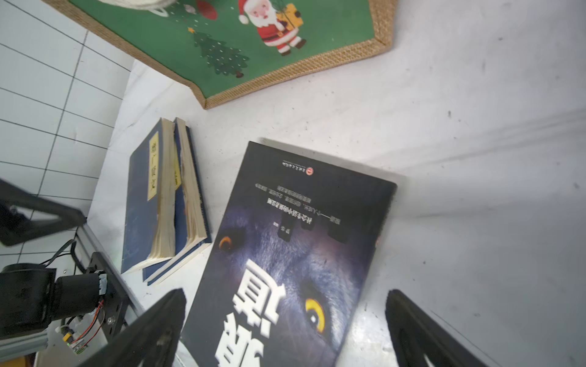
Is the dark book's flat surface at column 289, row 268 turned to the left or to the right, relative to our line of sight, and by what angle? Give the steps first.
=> Normal (right, down, forward): (-0.51, -0.20, -0.84)
Result: 32° to the left
